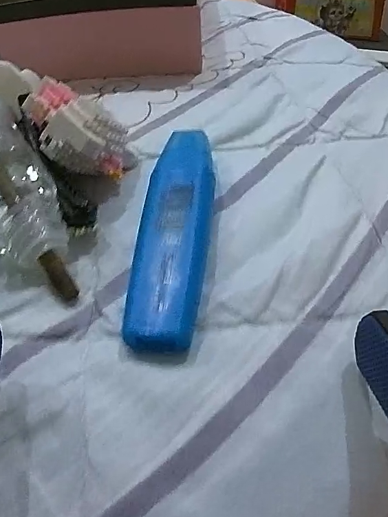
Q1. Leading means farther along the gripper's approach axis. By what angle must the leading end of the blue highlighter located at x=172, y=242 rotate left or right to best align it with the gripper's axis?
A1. Turn it left by 9°

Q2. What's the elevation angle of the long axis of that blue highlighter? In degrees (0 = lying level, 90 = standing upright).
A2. 5°

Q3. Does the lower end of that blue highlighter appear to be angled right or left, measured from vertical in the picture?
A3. Left

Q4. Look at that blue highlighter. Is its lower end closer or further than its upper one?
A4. Closer

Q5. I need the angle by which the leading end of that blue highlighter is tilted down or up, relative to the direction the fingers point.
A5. Up by 31°

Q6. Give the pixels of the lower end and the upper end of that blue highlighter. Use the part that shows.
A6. x=152, y=354 and x=192, y=129

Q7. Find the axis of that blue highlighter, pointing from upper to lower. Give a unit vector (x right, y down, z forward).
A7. x=-0.11, y=0.81, z=-0.58

